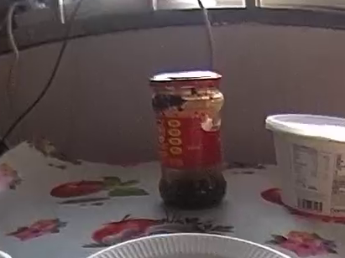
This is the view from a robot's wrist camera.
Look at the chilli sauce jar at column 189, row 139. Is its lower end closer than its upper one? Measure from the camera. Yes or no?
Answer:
no
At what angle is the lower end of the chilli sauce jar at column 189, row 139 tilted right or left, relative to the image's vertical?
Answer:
right by 5 degrees
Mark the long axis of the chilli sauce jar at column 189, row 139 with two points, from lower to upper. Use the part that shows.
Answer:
column 195, row 208 and column 182, row 71
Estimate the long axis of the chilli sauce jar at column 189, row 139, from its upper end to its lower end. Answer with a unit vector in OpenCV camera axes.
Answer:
(0.09, 0.98, 0.16)
